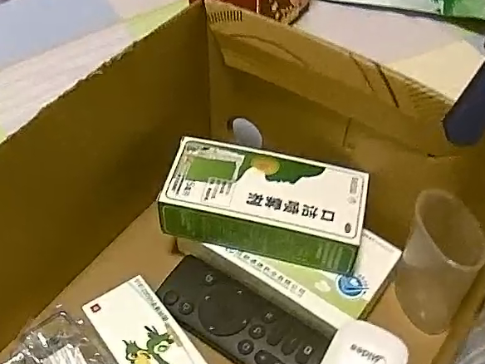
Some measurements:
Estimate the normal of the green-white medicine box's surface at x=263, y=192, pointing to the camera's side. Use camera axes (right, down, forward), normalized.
[0.04, -0.68, -0.73]
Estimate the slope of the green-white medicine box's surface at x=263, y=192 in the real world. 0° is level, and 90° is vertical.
1°
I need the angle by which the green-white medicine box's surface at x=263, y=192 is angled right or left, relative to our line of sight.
5° right
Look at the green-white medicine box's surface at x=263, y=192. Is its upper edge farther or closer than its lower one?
farther
